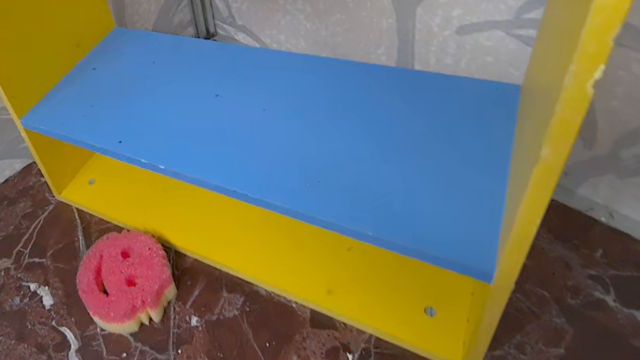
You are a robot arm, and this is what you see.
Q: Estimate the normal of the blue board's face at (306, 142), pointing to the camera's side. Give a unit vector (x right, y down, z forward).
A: x=-0.02, y=-0.66, z=-0.75
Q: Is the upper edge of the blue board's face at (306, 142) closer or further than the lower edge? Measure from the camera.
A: Further
